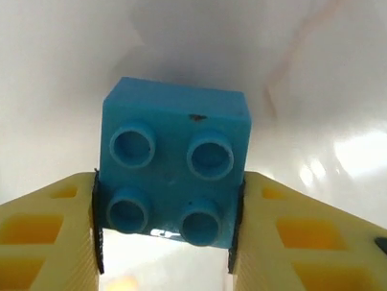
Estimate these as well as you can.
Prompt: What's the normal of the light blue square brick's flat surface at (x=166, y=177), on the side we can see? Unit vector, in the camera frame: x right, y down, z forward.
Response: (-0.02, 0.35, -0.94)

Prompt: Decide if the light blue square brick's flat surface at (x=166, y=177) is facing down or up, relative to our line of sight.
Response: Down.

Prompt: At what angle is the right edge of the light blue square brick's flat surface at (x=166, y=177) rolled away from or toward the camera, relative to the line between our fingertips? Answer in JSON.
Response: {"direction": "toward", "degrees": 5}

